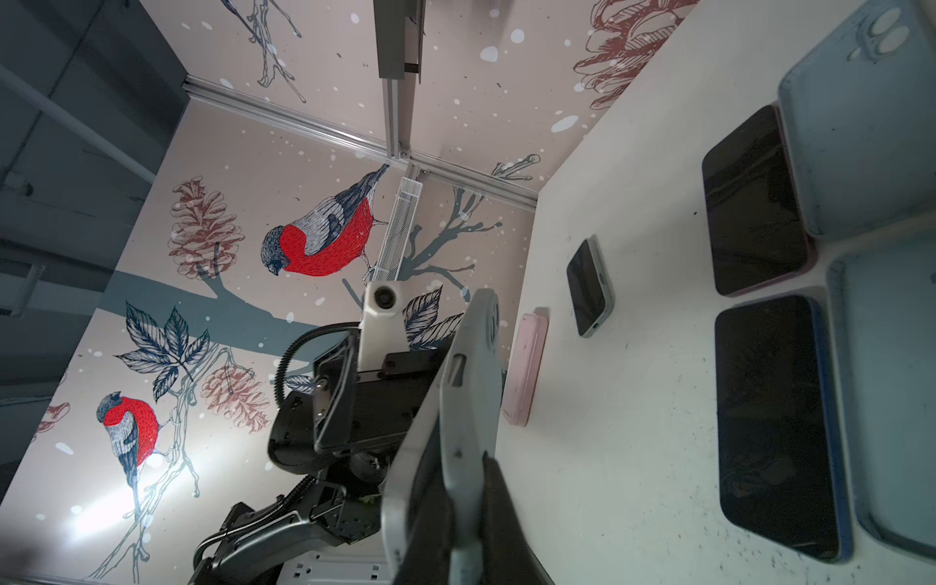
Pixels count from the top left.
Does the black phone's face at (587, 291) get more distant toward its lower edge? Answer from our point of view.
no
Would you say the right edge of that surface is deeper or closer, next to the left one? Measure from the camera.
closer
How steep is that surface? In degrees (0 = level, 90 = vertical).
1 degree
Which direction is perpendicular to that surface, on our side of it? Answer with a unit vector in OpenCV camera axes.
(-0.96, -0.24, -0.16)
